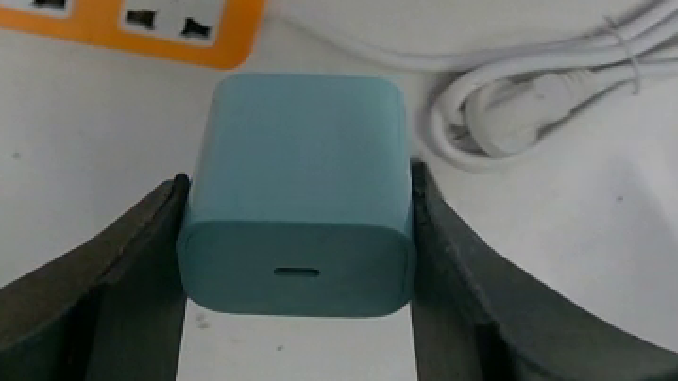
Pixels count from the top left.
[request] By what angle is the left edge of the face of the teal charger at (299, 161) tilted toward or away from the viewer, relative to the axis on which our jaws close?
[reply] 1° toward
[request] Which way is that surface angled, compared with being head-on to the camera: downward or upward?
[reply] Up
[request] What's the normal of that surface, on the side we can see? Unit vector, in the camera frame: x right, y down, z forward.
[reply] (0.03, -0.72, -0.70)
